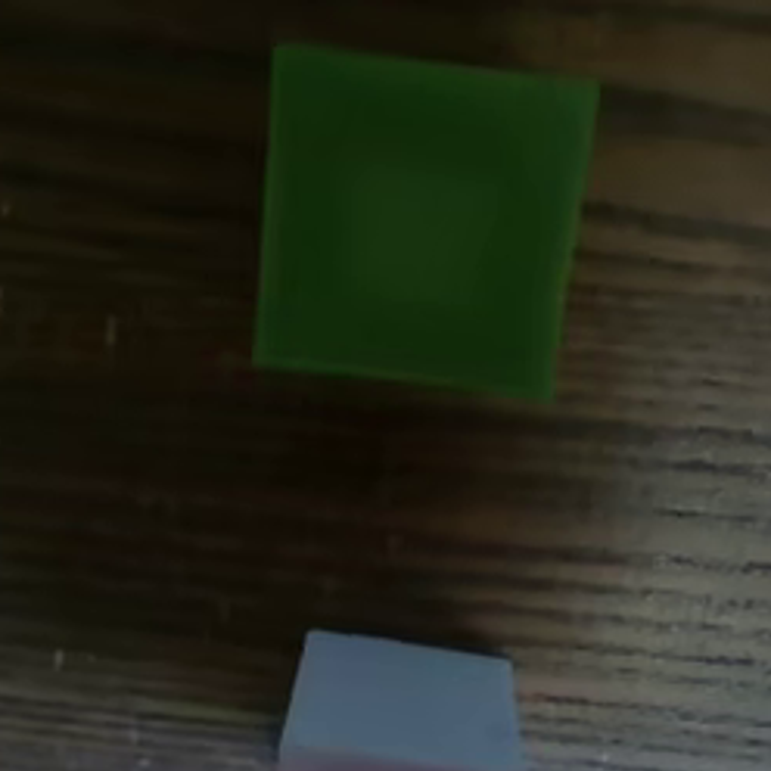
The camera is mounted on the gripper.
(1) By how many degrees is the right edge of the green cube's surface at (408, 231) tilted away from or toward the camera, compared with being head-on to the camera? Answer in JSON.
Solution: {"direction": "away", "degrees": 1}
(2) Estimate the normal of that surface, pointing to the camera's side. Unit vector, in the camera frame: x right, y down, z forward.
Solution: [-0.01, 0.15, -0.99]
